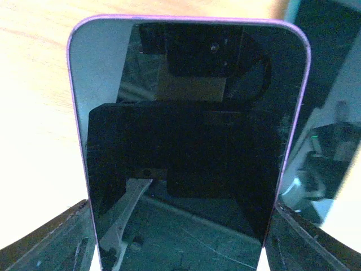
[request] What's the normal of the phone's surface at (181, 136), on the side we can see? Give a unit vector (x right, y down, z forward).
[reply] [-0.03, 0.30, -0.95]
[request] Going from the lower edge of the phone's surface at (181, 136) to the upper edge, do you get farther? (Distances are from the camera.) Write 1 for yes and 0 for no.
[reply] 0
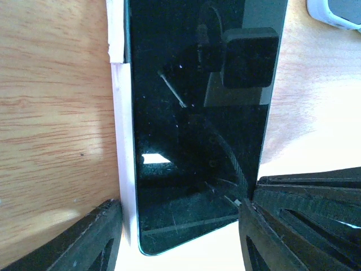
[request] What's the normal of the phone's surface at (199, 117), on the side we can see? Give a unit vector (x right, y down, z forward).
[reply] [0.52, 0.31, -0.80]
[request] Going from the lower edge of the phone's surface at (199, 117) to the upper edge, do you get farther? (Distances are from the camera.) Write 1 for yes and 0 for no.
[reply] 0
